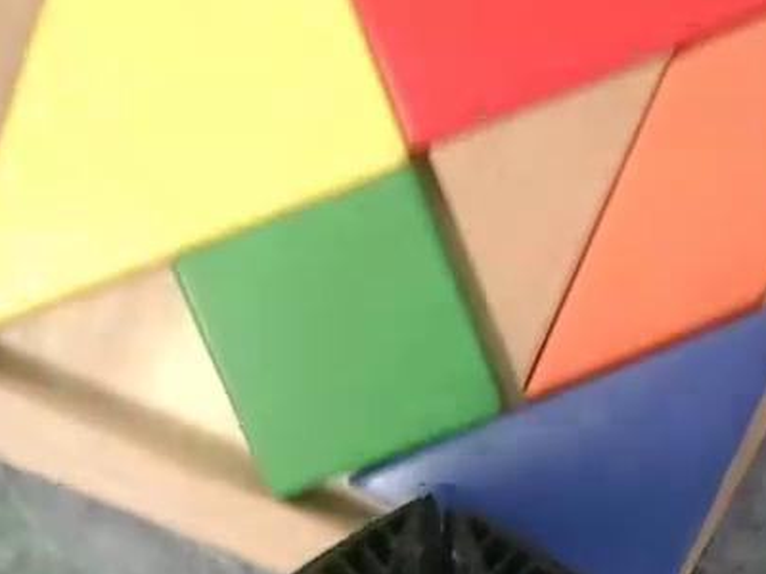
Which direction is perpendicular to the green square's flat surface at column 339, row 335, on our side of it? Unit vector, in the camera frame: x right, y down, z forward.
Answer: (-0.11, 0.06, -0.99)
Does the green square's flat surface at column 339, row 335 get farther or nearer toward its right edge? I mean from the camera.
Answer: Nearer.
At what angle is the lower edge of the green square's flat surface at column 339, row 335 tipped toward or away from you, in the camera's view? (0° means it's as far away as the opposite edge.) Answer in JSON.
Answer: {"direction": "away", "degrees": 7}
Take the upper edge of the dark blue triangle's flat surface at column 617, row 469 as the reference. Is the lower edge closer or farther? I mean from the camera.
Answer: Farther.
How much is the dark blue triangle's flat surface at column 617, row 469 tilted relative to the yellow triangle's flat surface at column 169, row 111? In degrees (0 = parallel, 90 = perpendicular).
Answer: 2°.
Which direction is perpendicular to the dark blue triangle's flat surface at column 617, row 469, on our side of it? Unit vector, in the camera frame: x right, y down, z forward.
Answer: (-0.12, 0.13, -0.98)
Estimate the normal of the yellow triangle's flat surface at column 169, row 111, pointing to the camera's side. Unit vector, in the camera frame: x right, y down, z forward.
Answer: (-0.11, 0.09, -0.99)
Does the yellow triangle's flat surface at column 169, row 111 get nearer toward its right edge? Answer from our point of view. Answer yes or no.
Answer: Yes.
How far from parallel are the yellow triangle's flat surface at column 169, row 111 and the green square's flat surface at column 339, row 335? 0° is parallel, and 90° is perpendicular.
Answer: 2°.
